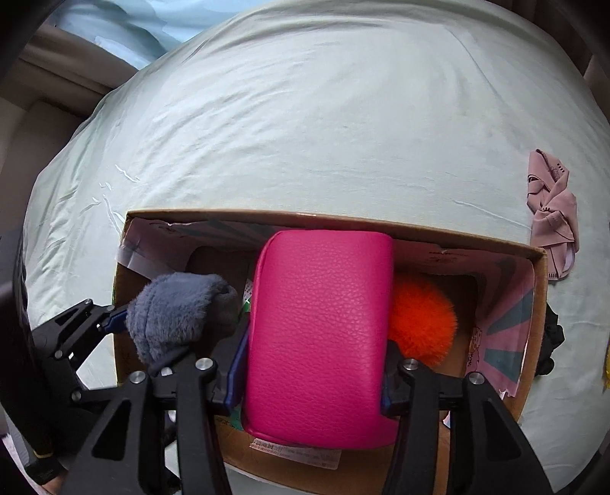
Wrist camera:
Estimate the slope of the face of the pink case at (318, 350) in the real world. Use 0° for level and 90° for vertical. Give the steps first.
Normal (right, down, forward): [-0.16, -0.41, -0.90]
Up: [-0.29, -0.17, -0.94]
Result: 16 degrees
